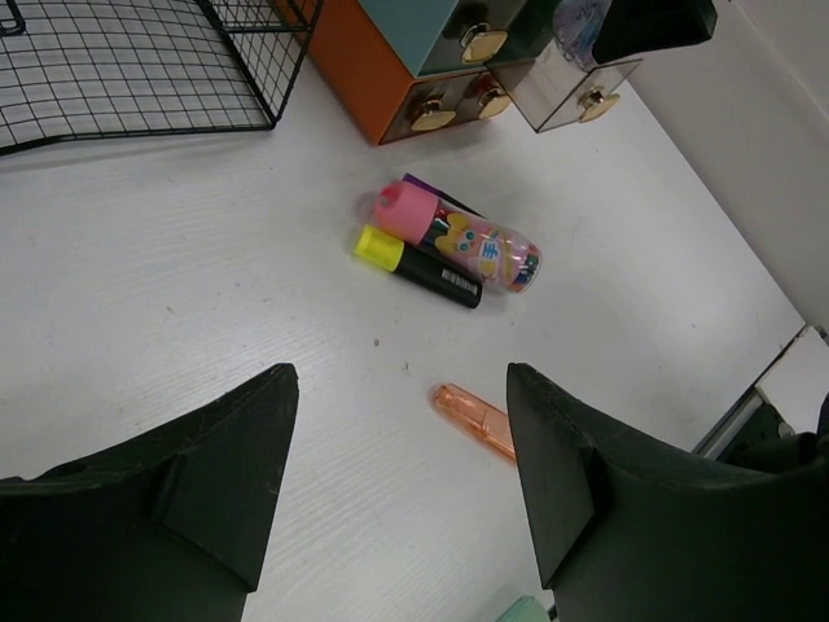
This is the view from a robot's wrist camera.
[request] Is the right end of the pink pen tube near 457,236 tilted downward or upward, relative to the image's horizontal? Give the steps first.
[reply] Ends: right 536,274; left 377,199
Result: down
